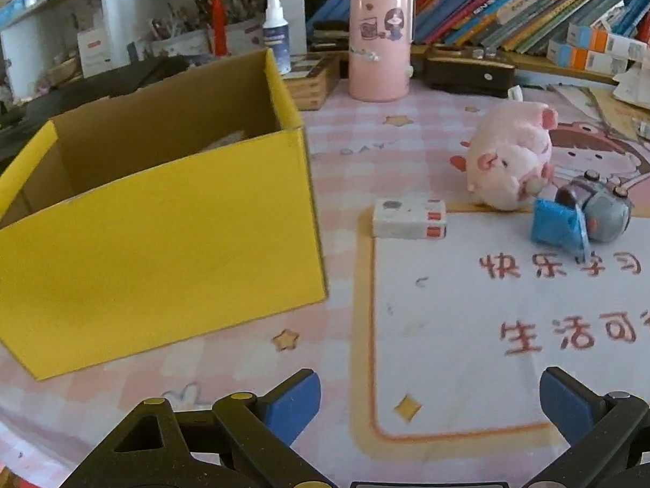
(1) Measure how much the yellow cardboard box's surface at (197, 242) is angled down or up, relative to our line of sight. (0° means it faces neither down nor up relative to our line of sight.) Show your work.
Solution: Normal (right, down, forward): x=0.24, y=0.61, z=-0.76
Result: 37 degrees down
